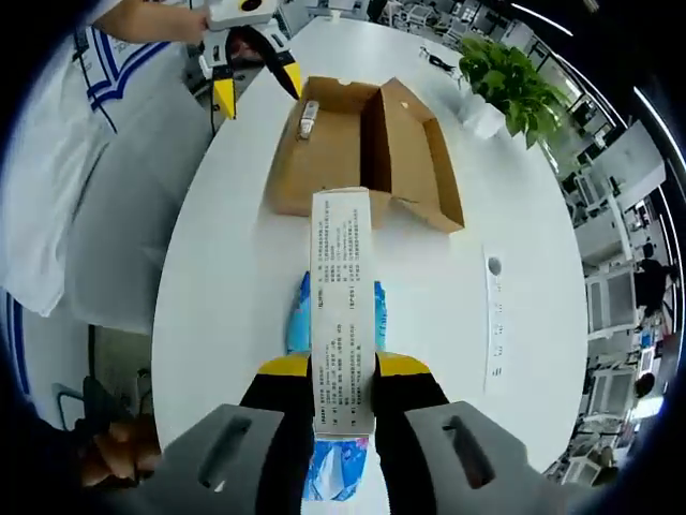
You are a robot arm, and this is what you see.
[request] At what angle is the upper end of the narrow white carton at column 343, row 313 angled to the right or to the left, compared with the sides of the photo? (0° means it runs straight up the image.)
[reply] 0°
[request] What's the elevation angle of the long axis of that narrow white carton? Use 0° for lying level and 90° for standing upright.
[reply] 5°
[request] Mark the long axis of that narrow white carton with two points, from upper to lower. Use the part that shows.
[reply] column 344, row 188 and column 343, row 436
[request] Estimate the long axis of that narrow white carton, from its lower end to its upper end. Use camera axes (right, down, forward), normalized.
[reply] [0.00, -0.97, 0.23]
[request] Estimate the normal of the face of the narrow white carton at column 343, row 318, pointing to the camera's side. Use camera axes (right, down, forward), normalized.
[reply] [-0.04, -0.23, -0.97]
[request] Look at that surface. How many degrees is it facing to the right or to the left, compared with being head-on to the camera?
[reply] 2° to the left
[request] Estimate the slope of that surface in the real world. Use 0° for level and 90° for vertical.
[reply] 12°
